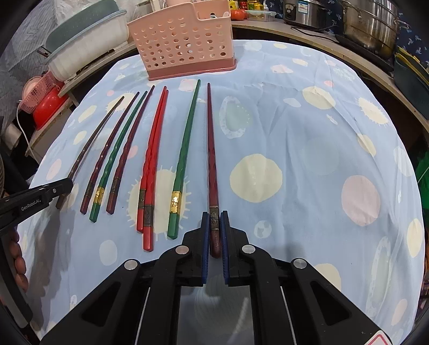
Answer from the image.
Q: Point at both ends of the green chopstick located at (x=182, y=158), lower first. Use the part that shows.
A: (x=171, y=238) and (x=199, y=79)
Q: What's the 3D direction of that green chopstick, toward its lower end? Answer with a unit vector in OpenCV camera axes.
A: x=-0.03, y=0.85, z=-0.53
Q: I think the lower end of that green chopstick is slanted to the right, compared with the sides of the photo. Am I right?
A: no
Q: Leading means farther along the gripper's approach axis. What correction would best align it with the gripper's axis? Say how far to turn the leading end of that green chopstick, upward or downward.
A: turn it 45 degrees down
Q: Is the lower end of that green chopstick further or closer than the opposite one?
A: closer
